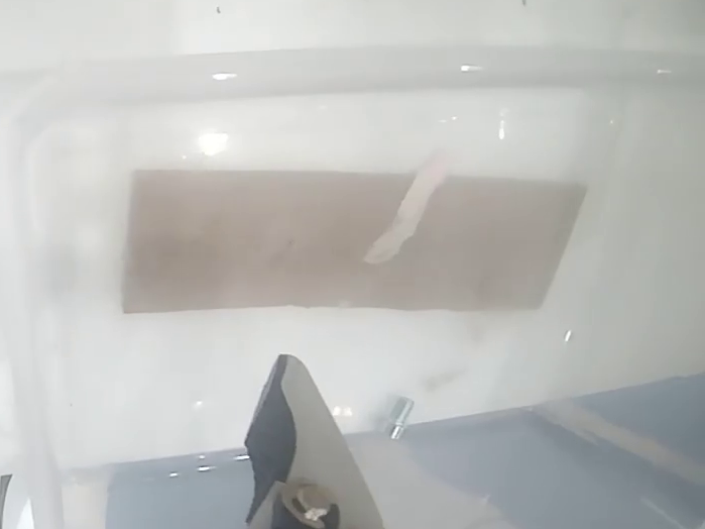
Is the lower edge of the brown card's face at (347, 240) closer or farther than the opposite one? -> Farther
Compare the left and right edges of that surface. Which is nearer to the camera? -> Left
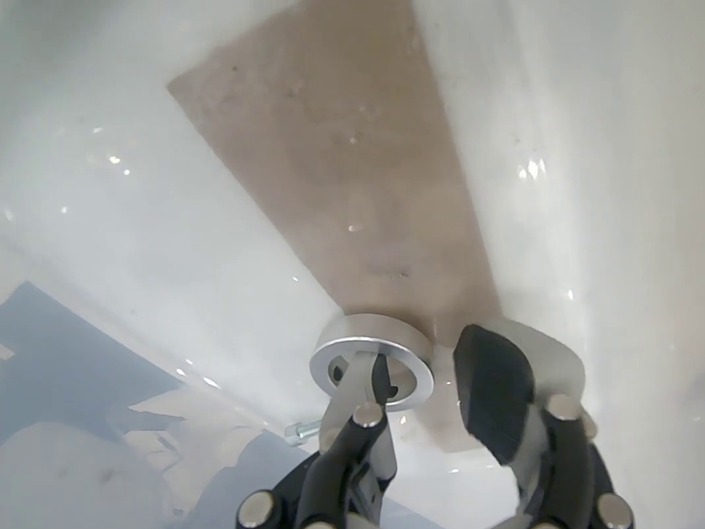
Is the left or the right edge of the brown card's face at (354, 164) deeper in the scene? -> Left
